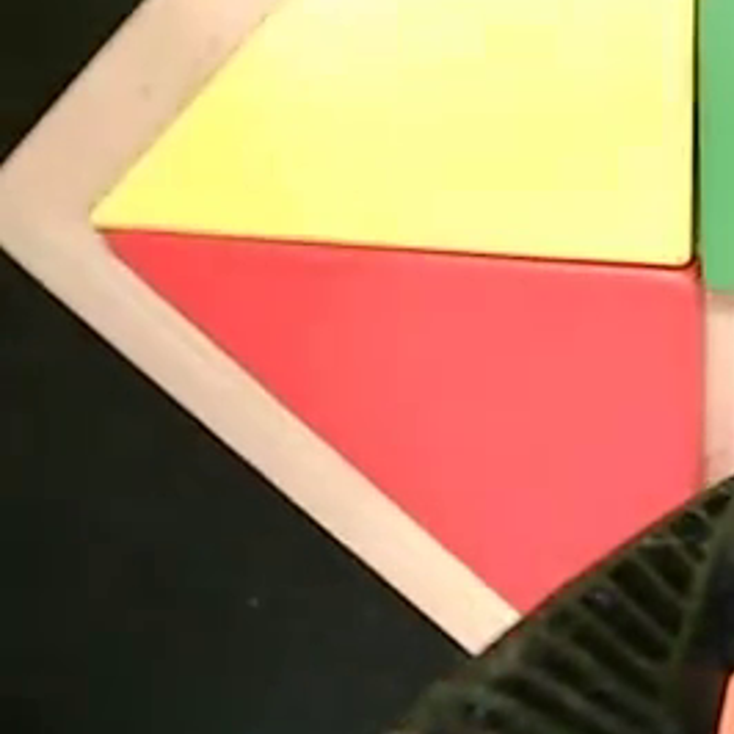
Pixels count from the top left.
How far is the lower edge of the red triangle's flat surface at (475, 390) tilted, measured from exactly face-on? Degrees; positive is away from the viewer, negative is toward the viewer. 25
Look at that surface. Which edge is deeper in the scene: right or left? left
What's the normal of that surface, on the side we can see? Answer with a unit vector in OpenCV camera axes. (-0.34, 0.39, -0.86)
